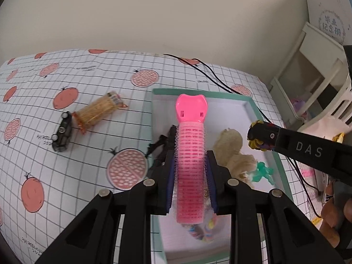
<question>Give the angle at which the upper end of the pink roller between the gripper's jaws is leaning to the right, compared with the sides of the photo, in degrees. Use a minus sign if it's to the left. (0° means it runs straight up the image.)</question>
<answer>2</answer>
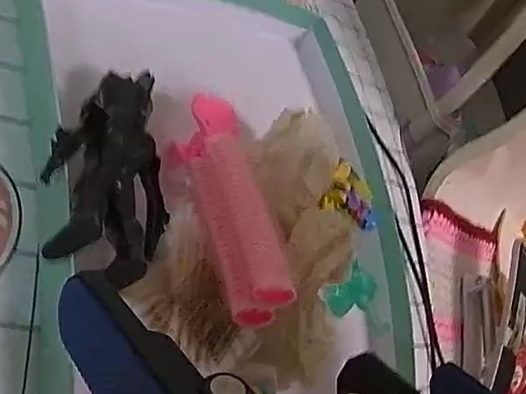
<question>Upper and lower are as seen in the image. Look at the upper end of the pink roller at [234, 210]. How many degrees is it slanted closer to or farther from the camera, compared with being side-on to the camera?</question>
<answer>43 deg farther</answer>
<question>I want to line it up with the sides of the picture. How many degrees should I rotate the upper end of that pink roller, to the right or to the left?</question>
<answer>Turn it 20 deg right</answer>
